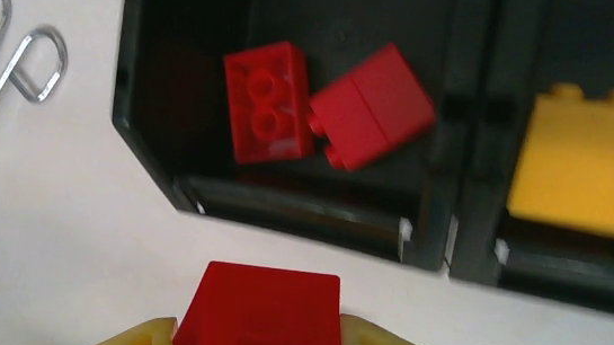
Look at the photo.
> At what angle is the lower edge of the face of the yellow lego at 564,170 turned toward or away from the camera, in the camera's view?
0 degrees
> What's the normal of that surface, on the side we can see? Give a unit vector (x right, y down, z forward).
(-0.32, 0.00, -0.95)
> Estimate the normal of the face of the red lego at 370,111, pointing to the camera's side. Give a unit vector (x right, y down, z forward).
(-0.30, 0.04, -0.95)
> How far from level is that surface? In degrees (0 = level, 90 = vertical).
2 degrees
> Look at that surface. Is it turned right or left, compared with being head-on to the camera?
left
